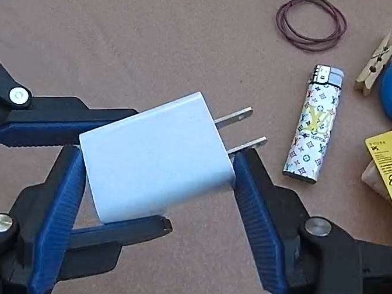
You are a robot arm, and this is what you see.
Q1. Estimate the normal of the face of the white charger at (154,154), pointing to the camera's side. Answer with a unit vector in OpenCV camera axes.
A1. x=0.01, y=-0.32, z=-0.95

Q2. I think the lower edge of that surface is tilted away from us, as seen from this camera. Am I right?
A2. no

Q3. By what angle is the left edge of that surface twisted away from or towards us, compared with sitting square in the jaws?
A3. away by 5°

